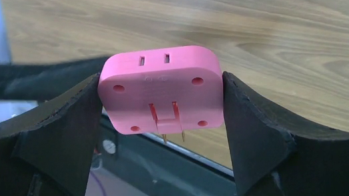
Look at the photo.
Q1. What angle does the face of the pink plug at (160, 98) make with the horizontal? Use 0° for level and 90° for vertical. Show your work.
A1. Normal (right, down, forward): (-0.01, 0.77, -0.64)
Up: (-0.51, 0.44, -0.74)
Result: 35 degrees.

